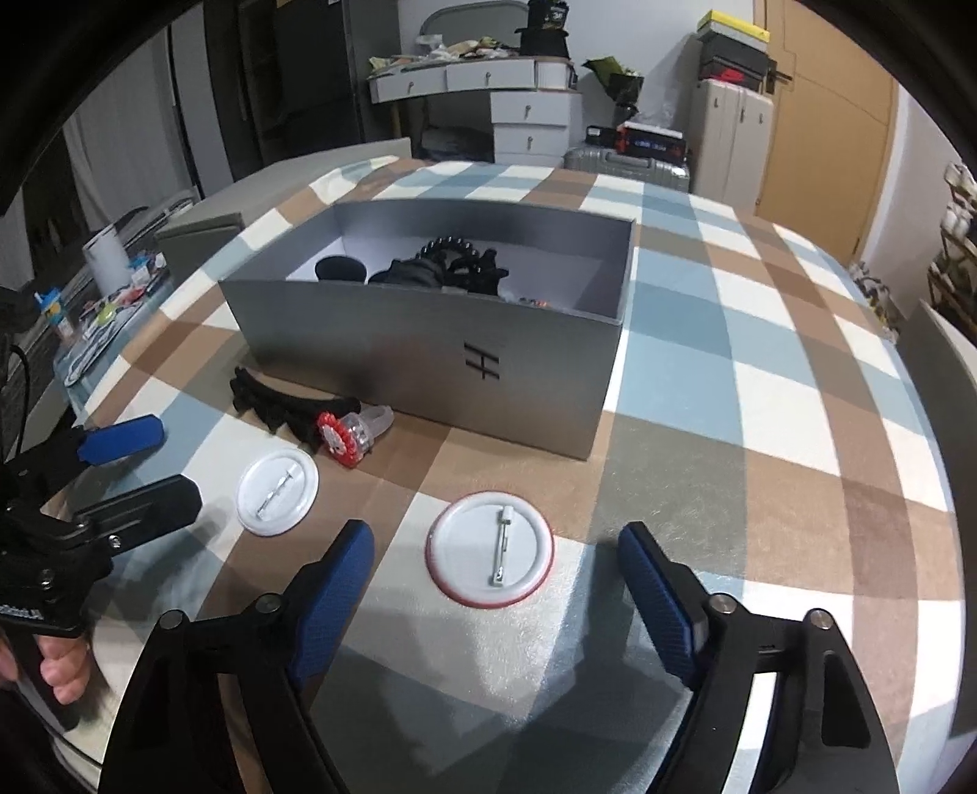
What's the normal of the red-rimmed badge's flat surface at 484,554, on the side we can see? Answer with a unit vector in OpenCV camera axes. [-0.03, -0.70, -0.72]
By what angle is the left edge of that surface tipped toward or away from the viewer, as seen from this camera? away from the viewer by 3 degrees
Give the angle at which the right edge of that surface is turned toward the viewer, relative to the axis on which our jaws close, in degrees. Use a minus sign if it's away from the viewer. 1
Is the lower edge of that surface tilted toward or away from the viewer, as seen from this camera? toward the viewer
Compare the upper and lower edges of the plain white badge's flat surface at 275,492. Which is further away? the upper edge
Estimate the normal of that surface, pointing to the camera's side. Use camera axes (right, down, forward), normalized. [-0.07, -0.69, -0.72]
